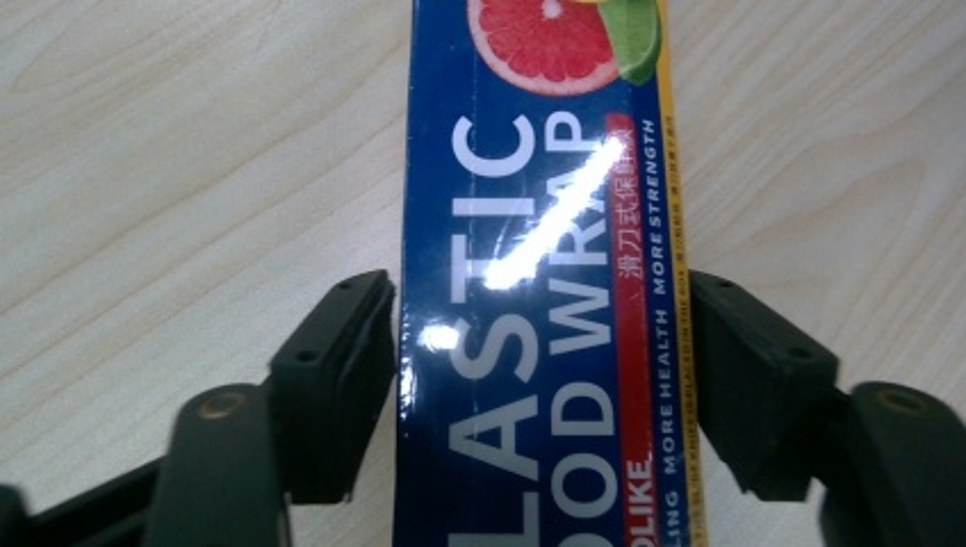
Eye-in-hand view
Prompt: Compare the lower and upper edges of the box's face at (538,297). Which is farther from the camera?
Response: Upper.

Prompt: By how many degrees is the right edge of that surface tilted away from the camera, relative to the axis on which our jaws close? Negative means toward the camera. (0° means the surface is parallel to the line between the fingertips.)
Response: 2

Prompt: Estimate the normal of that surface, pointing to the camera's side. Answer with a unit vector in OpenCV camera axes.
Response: x=0.04, y=-0.20, z=-0.98

